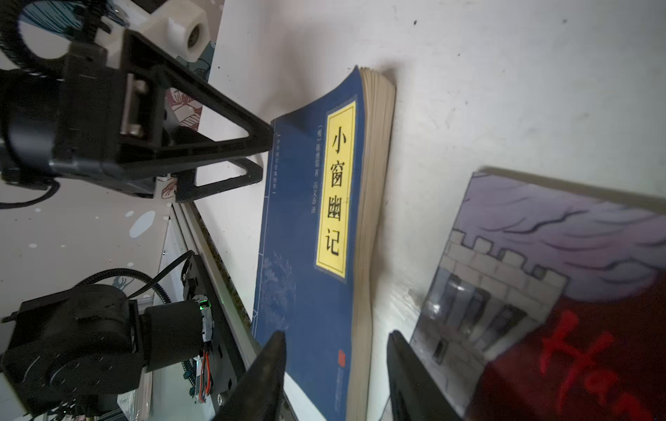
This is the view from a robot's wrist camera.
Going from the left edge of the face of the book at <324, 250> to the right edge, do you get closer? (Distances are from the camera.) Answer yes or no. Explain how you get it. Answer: Normal (right, down, forward): [-0.77, -0.05, -0.63]
Result: yes
